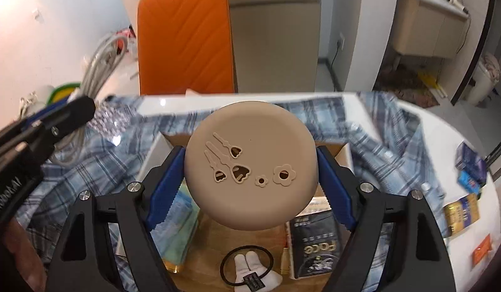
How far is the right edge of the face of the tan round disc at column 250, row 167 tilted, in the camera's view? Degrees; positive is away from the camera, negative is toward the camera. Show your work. Normal (right, down, forward): x=-0.03, y=-0.32, z=-0.95
Result: -2
